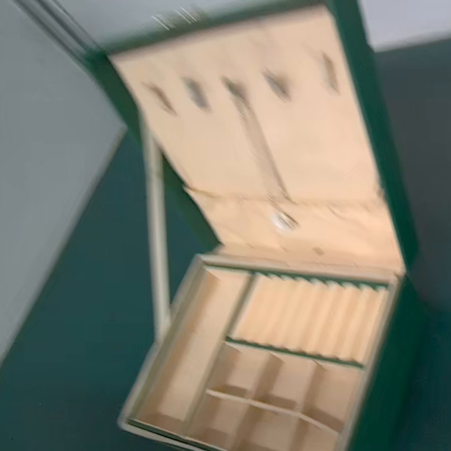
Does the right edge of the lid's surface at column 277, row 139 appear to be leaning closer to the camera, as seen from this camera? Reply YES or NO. YES
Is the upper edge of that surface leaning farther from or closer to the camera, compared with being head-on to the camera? Closer.
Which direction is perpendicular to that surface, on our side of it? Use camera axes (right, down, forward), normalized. x=-0.60, y=0.56, z=-0.57
